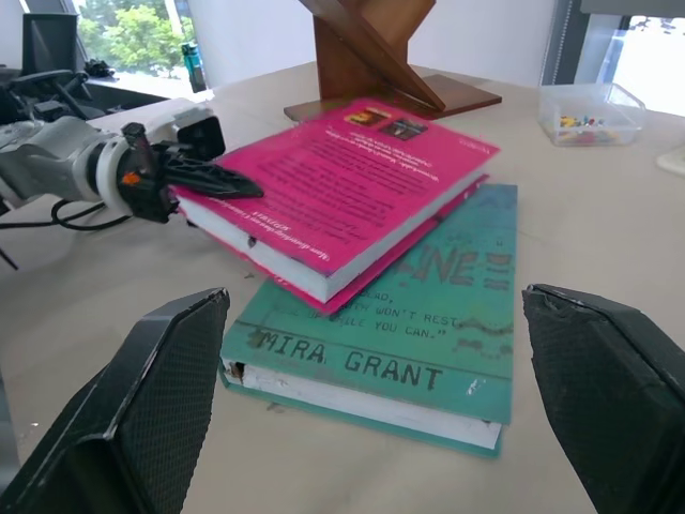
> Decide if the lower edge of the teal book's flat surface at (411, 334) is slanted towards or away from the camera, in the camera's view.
Towards.
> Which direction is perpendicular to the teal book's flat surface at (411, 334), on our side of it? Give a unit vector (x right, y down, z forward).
[-0.07, -0.79, -0.61]
